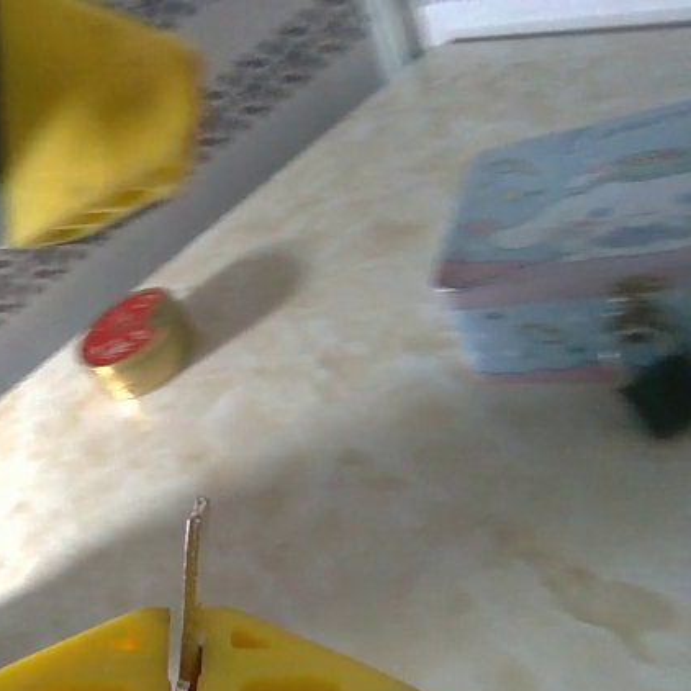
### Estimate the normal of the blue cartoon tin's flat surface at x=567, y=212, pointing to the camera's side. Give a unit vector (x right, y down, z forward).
x=-0.34, y=-0.69, z=-0.63

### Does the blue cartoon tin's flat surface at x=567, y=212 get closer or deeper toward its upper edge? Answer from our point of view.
Deeper.

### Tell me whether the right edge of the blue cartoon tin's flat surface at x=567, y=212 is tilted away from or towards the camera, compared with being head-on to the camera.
Towards.

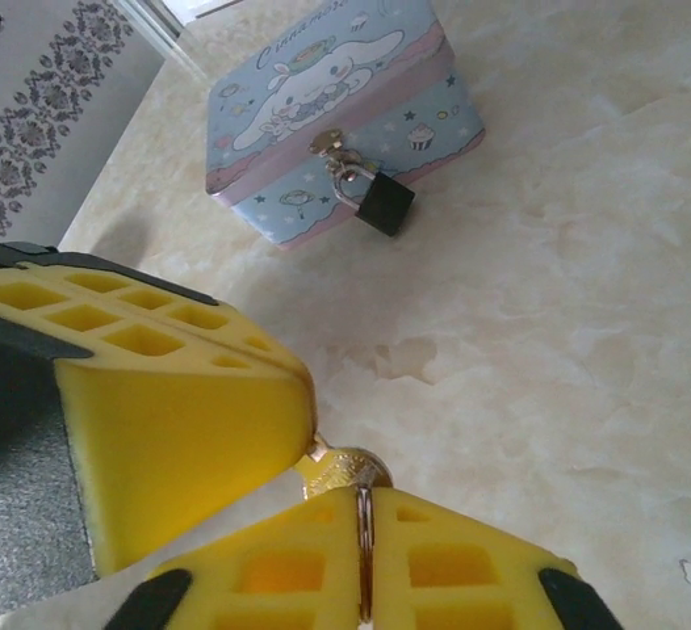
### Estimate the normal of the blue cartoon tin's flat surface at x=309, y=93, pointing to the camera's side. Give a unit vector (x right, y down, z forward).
x=-0.53, y=-0.42, z=-0.74

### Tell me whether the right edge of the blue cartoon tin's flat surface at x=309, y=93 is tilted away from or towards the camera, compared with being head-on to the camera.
Towards.

